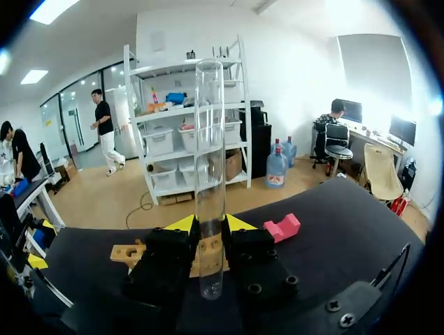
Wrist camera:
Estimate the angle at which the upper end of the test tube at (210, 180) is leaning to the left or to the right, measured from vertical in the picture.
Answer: 1 degree left
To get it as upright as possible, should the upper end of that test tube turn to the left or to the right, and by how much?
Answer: Turn it 5 degrees left
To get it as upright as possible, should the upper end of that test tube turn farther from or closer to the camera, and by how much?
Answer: Turn it 27 degrees closer to the camera
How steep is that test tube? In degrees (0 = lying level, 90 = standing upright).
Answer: 63 degrees
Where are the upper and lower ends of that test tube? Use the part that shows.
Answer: (209, 59) and (213, 299)
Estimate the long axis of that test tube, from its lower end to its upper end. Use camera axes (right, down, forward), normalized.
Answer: [-0.02, -1.00, 0.02]
